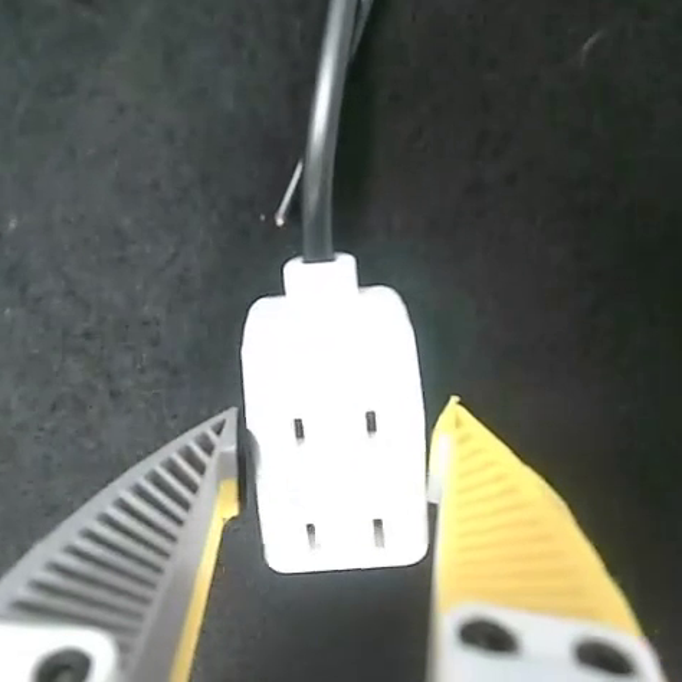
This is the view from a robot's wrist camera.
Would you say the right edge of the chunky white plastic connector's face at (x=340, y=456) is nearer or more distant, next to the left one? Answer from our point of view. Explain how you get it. Normal (right, down, forward): (0.13, 0.23, -0.96)
Result: more distant
